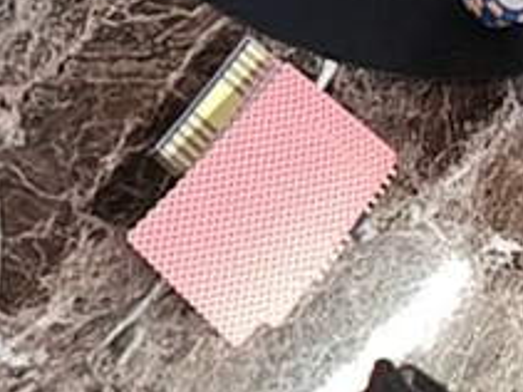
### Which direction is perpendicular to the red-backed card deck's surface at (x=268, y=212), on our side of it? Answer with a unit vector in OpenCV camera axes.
x=0.30, y=-0.10, z=-0.95

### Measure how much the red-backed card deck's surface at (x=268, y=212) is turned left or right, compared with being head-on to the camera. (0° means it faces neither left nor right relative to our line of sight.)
18° right

